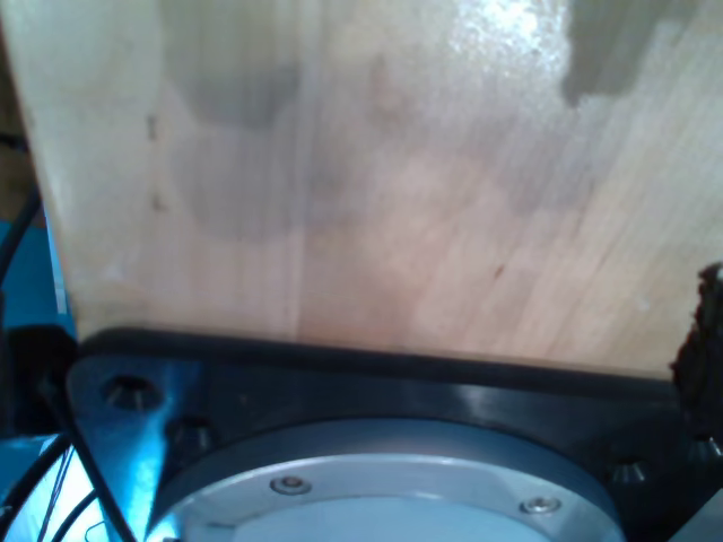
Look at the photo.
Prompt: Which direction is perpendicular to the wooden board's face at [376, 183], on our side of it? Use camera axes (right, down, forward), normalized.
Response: x=-0.01, y=0.69, z=-0.72

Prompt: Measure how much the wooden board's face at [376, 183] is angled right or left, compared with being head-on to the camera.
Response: 0 deg

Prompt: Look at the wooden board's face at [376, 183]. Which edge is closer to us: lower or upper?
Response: Upper

